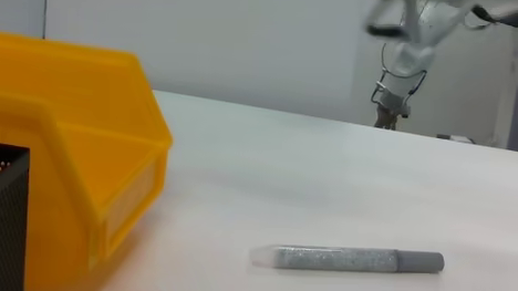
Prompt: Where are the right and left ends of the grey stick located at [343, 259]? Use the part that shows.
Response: [444, 263] and [249, 256]

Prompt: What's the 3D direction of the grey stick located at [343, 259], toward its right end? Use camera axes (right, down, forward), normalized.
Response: (0.97, 0.03, 0.22)

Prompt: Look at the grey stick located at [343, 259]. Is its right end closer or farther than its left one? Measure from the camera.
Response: Farther.

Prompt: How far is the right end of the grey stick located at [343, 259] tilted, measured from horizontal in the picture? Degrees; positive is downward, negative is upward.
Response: 2

